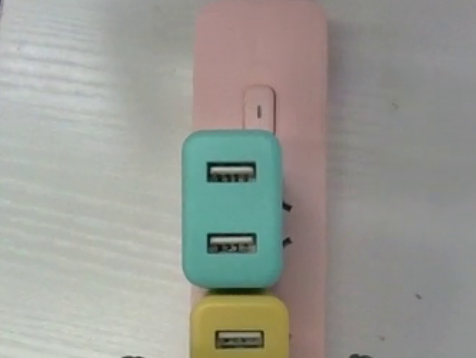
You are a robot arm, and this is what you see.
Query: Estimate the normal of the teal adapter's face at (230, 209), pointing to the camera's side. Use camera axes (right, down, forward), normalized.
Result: [-0.02, -0.16, -0.99]
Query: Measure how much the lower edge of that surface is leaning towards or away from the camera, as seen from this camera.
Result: 7 degrees towards
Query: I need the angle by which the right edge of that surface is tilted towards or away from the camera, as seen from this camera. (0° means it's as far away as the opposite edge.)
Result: 2 degrees towards
